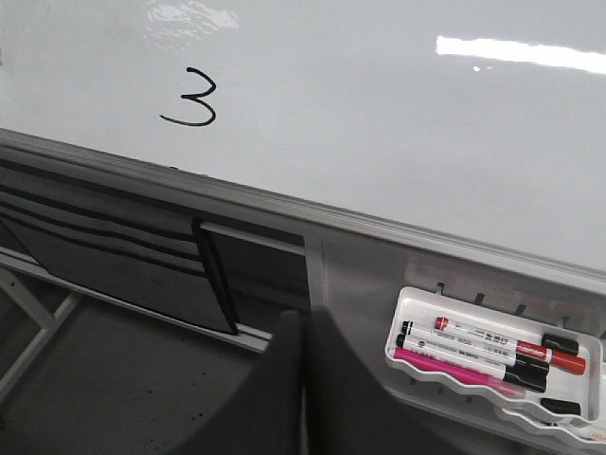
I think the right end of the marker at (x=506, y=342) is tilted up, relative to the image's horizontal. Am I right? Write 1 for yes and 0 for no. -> 0
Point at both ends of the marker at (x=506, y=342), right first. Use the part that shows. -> (x=585, y=366) and (x=435, y=321)
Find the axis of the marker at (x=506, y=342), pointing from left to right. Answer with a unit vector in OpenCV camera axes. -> [0.94, 0.25, -0.22]
